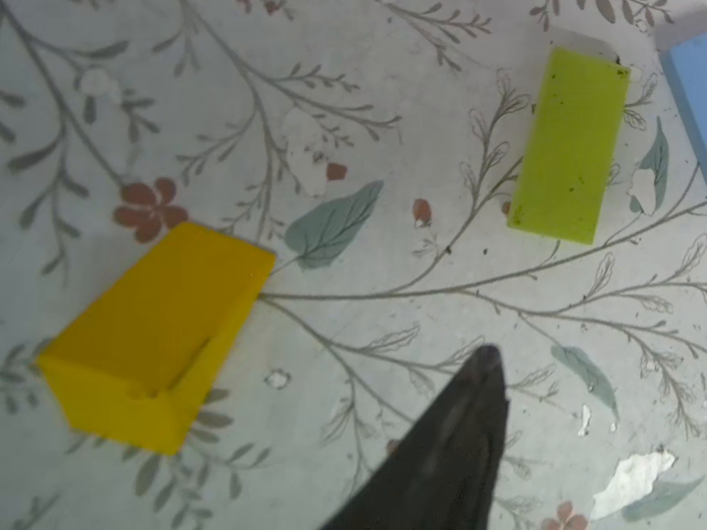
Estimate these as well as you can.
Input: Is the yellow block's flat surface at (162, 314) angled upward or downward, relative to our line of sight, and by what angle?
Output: up by 29°
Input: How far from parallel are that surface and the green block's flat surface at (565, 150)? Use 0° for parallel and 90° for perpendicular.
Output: 44°
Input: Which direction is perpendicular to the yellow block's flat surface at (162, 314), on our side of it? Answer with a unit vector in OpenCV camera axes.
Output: x=0.02, y=-0.51, z=-0.86
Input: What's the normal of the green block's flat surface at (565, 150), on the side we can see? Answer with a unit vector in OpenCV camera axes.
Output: x=-0.28, y=0.18, z=-0.94
